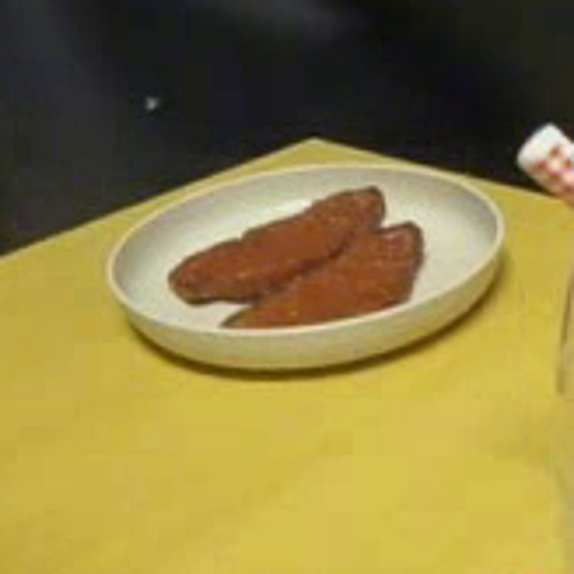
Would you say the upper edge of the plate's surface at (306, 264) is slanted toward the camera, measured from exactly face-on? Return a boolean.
False
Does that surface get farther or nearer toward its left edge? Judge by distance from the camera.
Farther.
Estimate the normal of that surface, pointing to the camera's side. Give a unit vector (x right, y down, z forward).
[-0.23, -0.85, -0.47]
